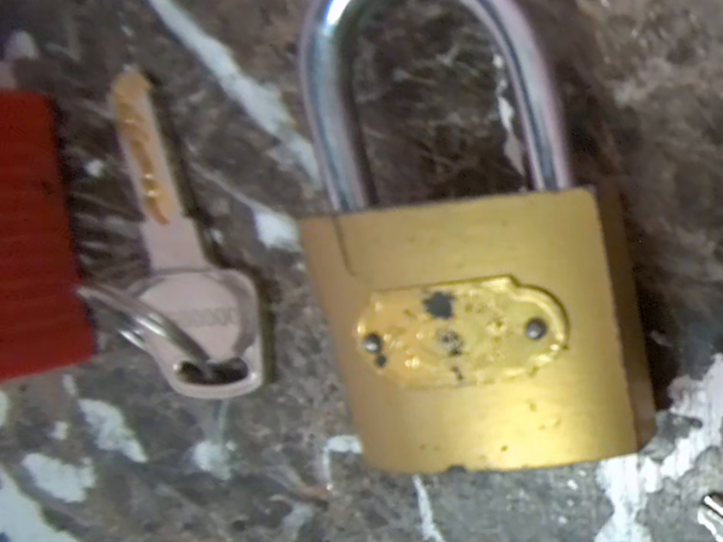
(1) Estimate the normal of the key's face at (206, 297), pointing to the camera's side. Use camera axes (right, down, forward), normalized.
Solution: [-0.63, 0.14, -0.77]
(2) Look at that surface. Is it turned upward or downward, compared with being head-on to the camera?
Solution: Downward.
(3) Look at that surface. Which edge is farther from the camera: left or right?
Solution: The left edge.
